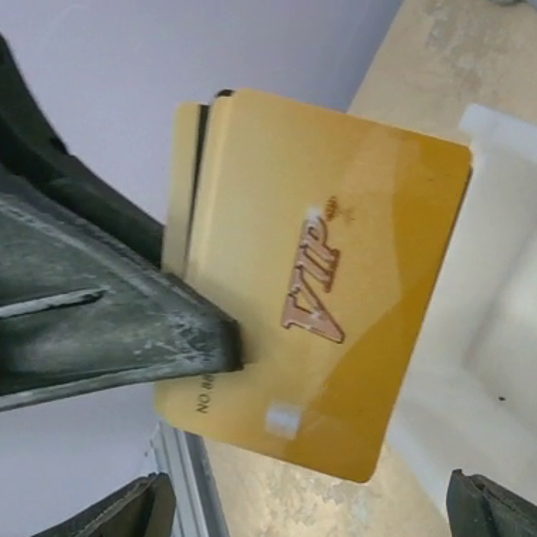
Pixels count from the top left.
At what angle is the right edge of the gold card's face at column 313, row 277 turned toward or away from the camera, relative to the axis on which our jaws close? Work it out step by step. Normal (right, down, forward): (-0.28, 0.18, -0.94)
Line between the fingertips: (1.00, 0.00, -0.08)
Result: Toward the camera by 12°
